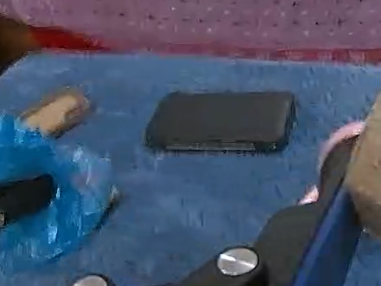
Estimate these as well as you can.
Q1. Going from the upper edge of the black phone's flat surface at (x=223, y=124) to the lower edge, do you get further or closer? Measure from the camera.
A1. closer

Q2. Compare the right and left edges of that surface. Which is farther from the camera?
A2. the left edge

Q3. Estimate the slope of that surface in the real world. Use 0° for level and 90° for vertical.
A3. 9 degrees

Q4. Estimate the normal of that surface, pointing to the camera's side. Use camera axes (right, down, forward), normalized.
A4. [-0.31, -0.72, -0.62]

